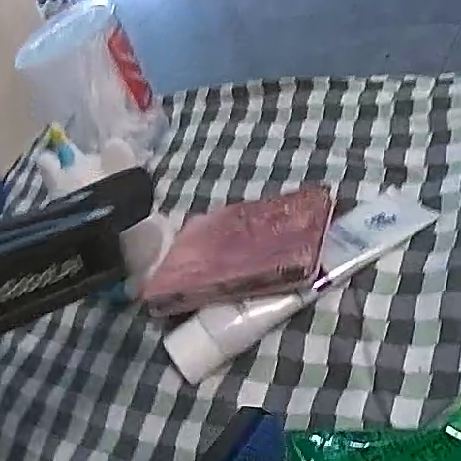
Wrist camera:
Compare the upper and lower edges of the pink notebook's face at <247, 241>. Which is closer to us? Lower
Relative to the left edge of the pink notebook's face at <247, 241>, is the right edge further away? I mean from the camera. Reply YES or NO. NO
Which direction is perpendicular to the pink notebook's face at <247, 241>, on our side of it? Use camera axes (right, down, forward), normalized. [-0.34, -0.83, -0.44]
